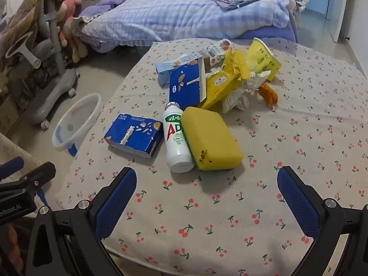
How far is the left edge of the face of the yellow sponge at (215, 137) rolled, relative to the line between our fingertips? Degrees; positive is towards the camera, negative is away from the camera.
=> 28
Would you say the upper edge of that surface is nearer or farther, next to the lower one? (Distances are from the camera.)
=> Farther.
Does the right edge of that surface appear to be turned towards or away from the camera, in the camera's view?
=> Away.
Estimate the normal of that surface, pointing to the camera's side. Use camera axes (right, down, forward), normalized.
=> x=0.39, y=-0.64, z=-0.66
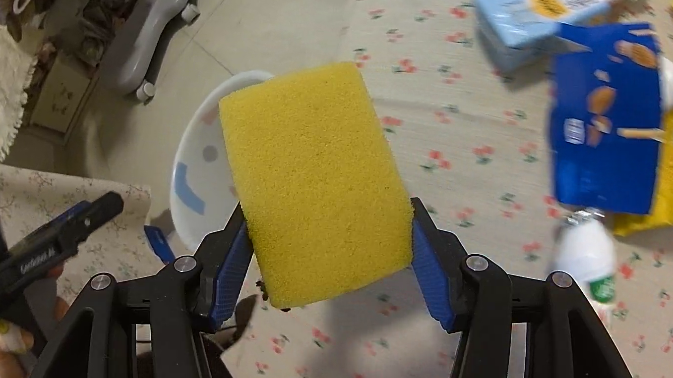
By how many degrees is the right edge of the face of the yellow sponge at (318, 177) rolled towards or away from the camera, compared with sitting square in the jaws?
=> 2° away.
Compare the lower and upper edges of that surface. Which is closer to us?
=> Lower.
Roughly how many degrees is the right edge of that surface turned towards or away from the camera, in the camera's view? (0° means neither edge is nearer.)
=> 0°.
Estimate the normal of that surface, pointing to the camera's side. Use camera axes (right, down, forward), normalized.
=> x=0.06, y=-0.11, z=-0.99
